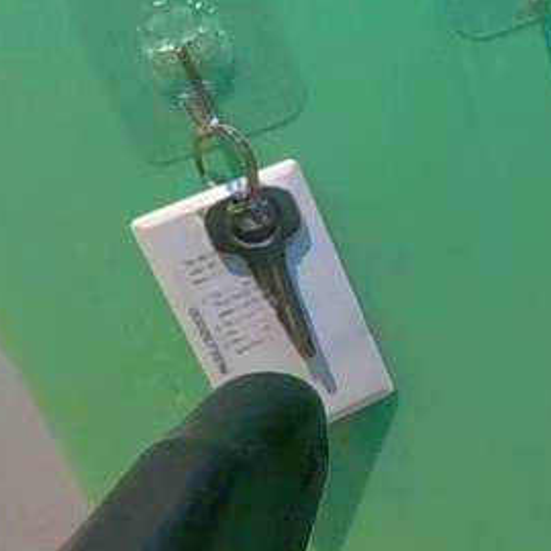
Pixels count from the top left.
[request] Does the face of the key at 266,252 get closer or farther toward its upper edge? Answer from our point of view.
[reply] closer
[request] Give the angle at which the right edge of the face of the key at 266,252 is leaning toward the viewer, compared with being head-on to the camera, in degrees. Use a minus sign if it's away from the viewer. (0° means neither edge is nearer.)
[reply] -3
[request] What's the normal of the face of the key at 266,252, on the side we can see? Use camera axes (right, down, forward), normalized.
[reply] x=0.07, y=0.21, z=-0.98
